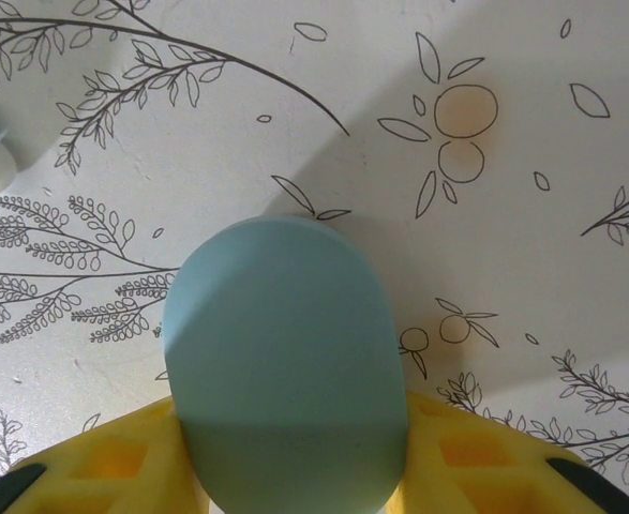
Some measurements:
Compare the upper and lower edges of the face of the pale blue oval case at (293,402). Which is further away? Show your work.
Normal (right, down, forward): [-0.04, 0.22, -0.98]
Result: Lower.
